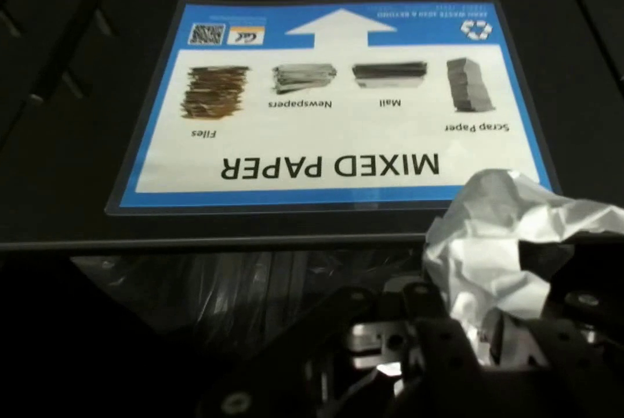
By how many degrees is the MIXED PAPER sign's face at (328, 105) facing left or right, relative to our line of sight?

6° left.

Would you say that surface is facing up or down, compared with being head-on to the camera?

Up.

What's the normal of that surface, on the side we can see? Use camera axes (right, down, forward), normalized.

[-0.11, -0.54, -0.83]

